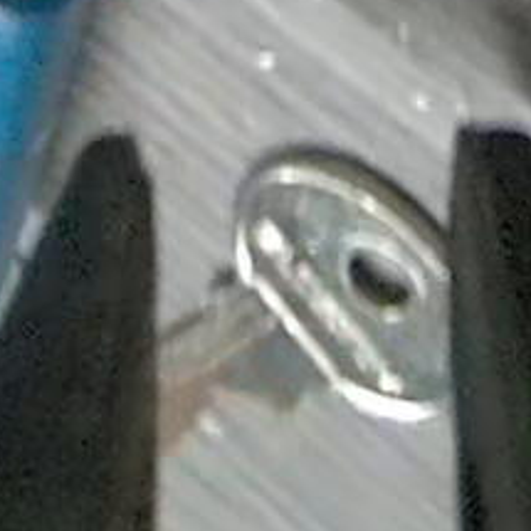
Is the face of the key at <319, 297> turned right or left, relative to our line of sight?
Left.
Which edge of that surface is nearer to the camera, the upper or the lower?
The upper edge.
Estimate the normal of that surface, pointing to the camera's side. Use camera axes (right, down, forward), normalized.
x=-0.44, y=0.68, z=-0.59
